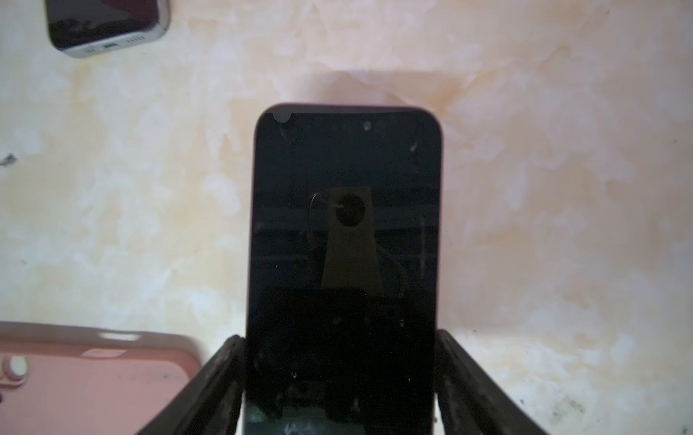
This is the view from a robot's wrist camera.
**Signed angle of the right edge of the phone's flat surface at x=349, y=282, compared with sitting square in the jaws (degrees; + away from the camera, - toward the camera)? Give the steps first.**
Normal (right, down, forward): x=0.00, y=-0.03, z=-1.00
Line between the fingertips: x=1.00, y=0.00, z=0.04
Result: -2

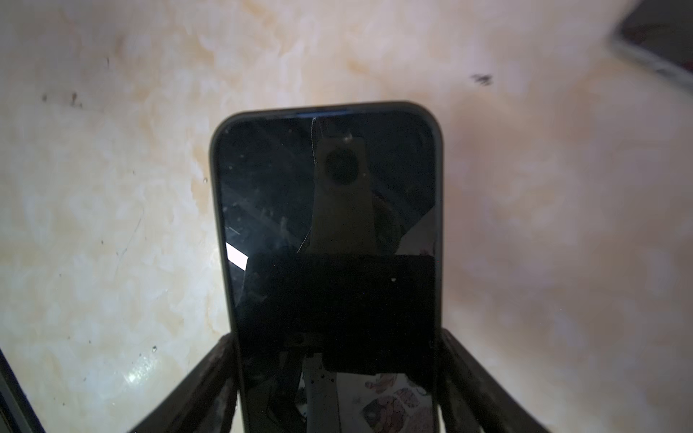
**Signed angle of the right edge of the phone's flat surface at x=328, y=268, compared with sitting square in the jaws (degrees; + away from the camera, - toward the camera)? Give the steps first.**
Normal (right, down, forward): x=-0.01, y=0.10, z=-0.99
Line between the fingertips: x=1.00, y=0.00, z=0.05
Result: -4

